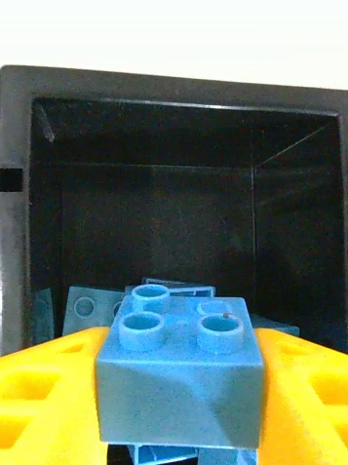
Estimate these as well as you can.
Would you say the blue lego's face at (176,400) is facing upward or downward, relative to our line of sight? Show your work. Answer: Normal (right, down, forward): (-0.05, 0.26, -0.96)
Result: Down.
